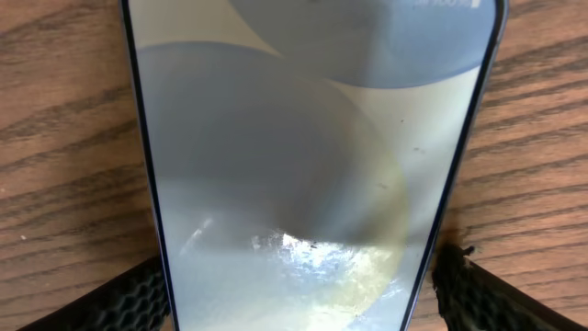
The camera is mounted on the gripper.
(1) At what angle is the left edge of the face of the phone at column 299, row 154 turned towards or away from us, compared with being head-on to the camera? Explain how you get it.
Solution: Normal (right, down, forward): (0.00, 0.41, -0.91)
Result: 1° towards
